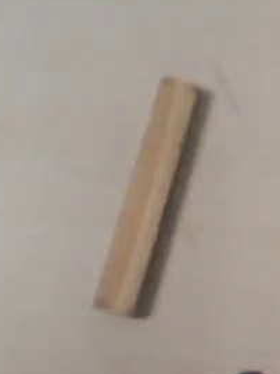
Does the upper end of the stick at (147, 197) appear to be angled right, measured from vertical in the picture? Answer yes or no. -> yes
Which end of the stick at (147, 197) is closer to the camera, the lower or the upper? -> lower
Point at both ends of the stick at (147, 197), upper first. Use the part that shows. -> (182, 81) and (112, 313)
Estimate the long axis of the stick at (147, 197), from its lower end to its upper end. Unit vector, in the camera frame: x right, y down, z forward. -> [0.29, -0.94, 0.16]
